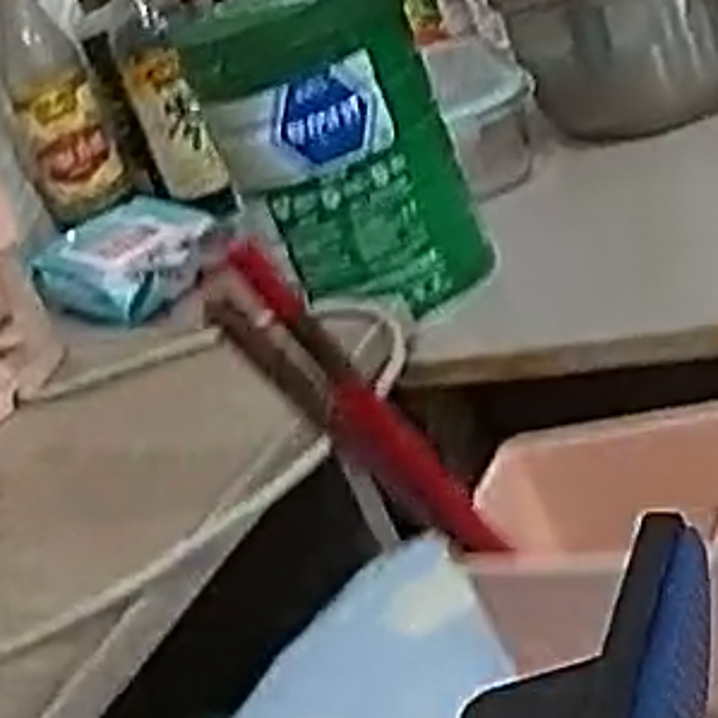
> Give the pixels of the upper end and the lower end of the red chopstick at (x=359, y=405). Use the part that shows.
(x=234, y=239) and (x=490, y=567)
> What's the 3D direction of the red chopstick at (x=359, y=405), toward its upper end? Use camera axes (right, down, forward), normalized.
[-0.58, -0.75, -0.33]
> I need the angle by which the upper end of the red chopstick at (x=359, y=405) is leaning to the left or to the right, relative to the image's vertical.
38 degrees left
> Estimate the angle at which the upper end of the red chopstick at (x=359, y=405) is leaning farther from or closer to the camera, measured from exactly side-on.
21 degrees closer
